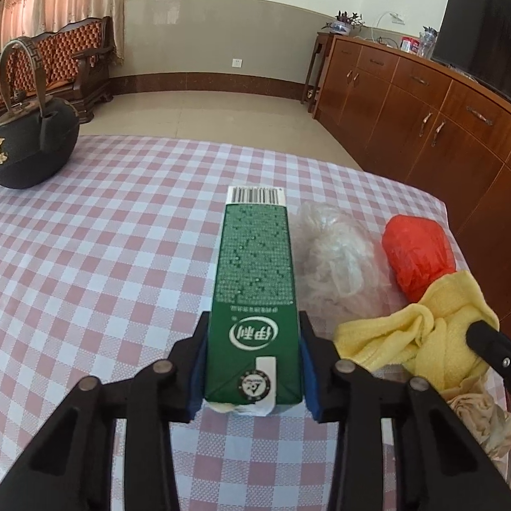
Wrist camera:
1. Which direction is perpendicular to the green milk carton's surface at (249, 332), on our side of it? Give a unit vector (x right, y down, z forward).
(0.05, -0.60, -0.80)
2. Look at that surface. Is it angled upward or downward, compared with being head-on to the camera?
up
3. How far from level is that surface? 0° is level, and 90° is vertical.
6 deg
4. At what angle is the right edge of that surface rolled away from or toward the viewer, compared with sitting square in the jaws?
1 deg away
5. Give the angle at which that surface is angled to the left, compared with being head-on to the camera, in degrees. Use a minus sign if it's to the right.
-2
